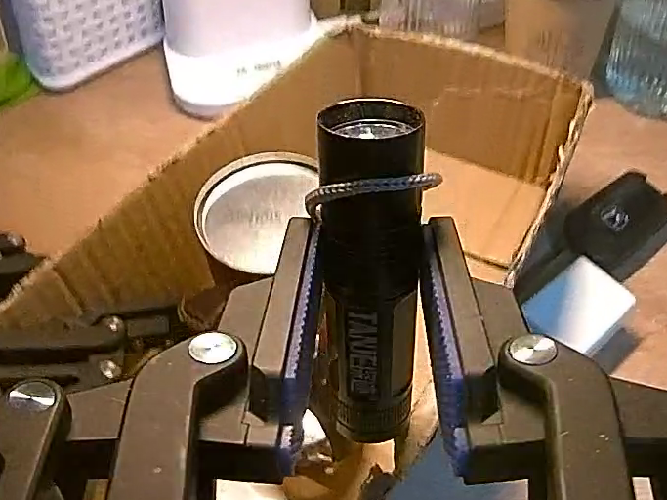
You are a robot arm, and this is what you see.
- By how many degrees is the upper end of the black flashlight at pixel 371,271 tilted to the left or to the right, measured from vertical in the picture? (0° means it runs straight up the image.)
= to the left by 1 degree
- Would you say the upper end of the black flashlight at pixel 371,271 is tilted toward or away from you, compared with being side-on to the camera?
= toward me
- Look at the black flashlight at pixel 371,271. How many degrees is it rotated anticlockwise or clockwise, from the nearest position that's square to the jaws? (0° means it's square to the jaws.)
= anticlockwise by 1 degree
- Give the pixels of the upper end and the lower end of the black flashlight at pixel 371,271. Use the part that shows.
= 368,97 and 375,443
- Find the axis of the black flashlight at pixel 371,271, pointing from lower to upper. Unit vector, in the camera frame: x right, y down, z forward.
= (-0.04, -0.89, -0.46)
